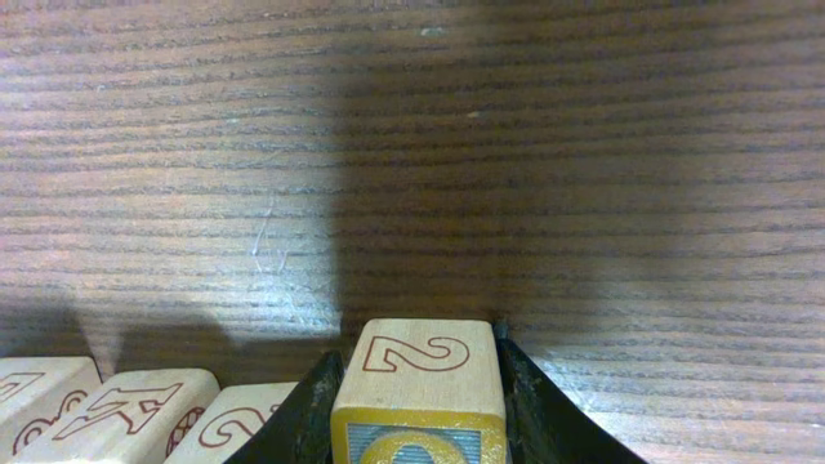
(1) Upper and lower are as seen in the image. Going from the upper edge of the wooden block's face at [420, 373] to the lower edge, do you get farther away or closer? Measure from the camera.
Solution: Closer
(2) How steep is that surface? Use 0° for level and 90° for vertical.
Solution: 86 degrees
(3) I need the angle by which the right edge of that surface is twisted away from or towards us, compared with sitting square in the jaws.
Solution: 3 degrees towards
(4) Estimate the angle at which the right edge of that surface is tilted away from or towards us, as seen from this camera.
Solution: 3 degrees towards
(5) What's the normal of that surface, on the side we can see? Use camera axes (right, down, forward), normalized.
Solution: [-0.05, -0.94, -0.35]
